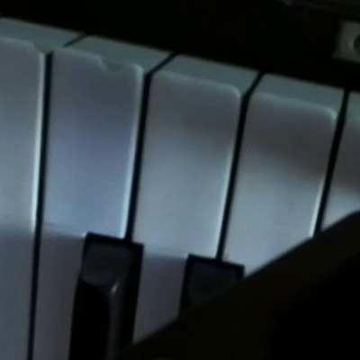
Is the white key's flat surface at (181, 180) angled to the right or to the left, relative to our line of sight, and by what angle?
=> 17° left
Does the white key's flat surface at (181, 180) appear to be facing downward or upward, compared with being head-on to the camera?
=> Down
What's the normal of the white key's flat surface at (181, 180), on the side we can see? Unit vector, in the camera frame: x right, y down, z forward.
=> (-0.27, 0.40, -0.88)
